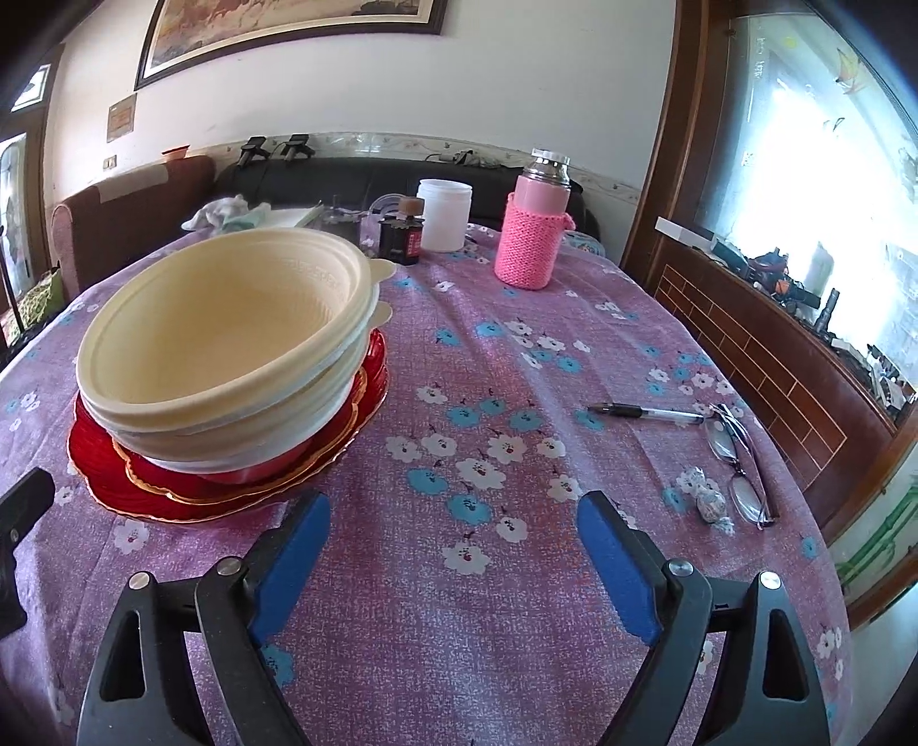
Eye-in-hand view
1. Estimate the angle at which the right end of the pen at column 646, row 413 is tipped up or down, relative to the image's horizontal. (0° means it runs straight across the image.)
down by 7°
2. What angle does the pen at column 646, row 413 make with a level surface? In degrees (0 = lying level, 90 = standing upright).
0°
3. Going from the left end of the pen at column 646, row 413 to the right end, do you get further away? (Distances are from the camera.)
yes
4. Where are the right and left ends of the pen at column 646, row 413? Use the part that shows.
column 704, row 420 and column 587, row 406
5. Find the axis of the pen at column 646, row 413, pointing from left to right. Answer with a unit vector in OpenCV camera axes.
x=0.98, y=0.12, z=0.14
